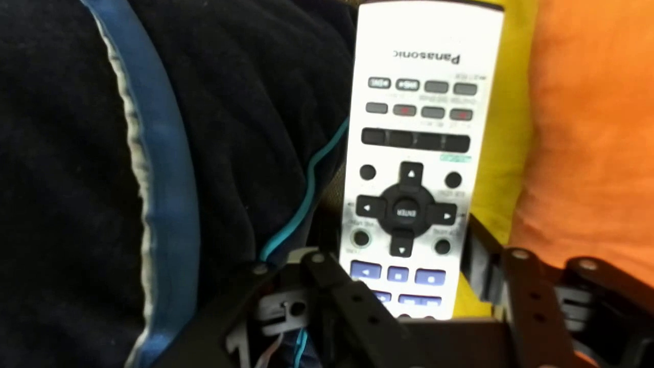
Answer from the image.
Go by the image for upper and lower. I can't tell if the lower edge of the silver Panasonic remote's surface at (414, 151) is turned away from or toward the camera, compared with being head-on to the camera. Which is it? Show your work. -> Normal (right, down, forward): x=-0.15, y=0.24, z=-0.96
Result: away
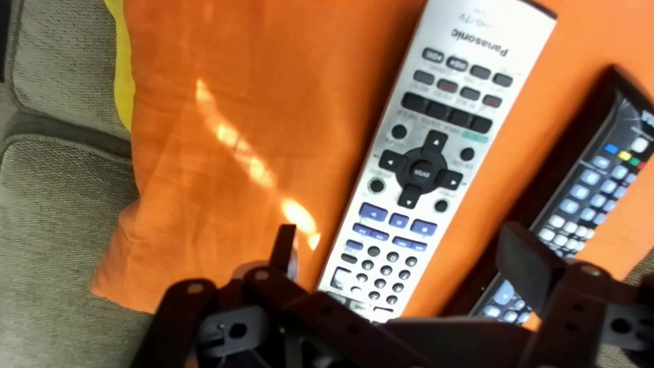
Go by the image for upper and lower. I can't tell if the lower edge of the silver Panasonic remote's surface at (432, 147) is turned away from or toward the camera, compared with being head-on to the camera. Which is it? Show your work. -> Normal (right, down, forward): x=-0.03, y=0.39, z=-0.92
Result: away
